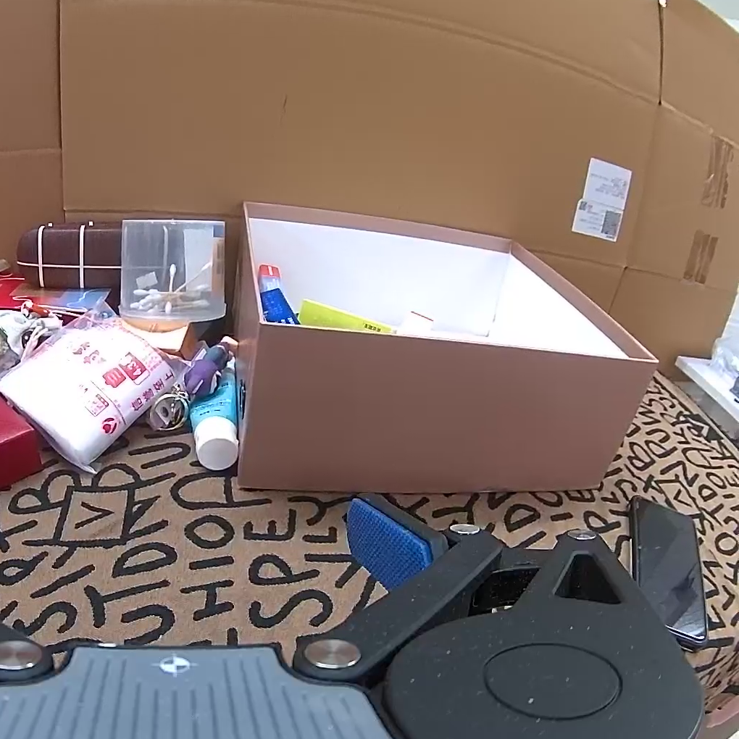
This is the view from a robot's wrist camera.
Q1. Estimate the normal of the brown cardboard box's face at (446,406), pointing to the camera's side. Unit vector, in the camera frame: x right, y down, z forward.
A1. x=0.23, y=0.52, z=-0.83

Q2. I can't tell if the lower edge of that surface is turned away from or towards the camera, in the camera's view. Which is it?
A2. Away

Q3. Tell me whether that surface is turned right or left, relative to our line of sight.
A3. Right

